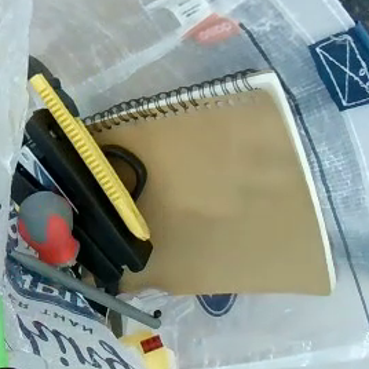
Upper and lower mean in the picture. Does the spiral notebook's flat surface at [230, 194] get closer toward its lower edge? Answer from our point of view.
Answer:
Nope.
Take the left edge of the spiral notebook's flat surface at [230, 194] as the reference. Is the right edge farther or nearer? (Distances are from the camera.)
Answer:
Nearer.
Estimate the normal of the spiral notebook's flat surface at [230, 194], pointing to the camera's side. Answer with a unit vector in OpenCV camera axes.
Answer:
[-0.45, 0.50, -0.73]
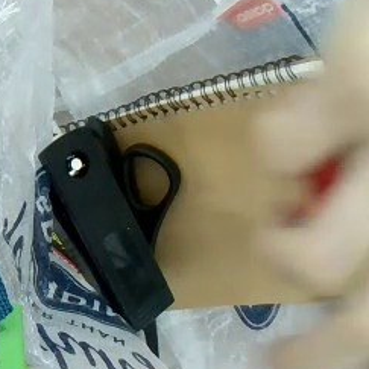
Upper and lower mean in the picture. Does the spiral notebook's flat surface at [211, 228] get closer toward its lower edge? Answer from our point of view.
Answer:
Nope.
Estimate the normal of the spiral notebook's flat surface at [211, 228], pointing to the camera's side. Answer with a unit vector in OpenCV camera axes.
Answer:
[-0.35, 0.46, -0.82]
